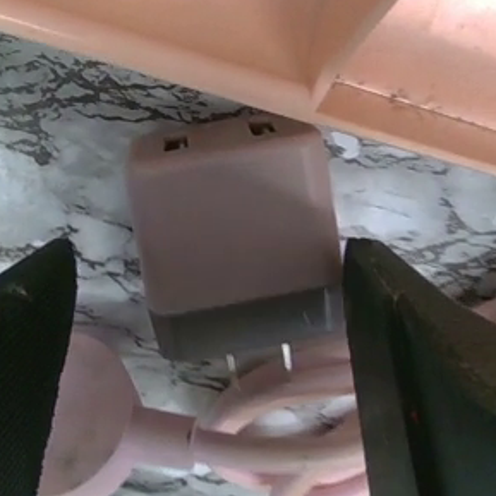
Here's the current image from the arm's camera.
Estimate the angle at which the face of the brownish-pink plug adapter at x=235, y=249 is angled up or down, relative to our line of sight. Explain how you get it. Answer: Normal (right, down, forward): [0.07, 0.35, -0.93]
Result: 21 deg down
